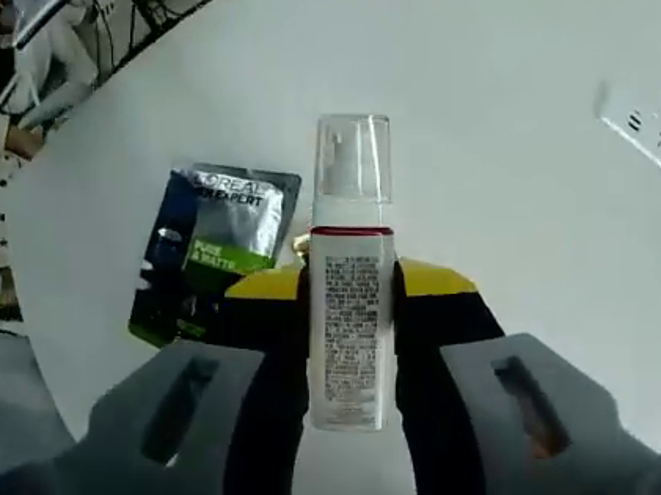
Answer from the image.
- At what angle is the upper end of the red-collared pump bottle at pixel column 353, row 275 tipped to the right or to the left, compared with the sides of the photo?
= 0°
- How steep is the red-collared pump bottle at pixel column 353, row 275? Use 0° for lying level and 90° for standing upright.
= 14°
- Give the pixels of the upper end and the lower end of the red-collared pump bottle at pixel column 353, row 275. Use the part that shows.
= column 354, row 115 and column 352, row 430
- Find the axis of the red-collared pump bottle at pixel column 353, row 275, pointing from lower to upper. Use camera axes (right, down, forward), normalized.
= x=0.01, y=-1.00, z=-0.04
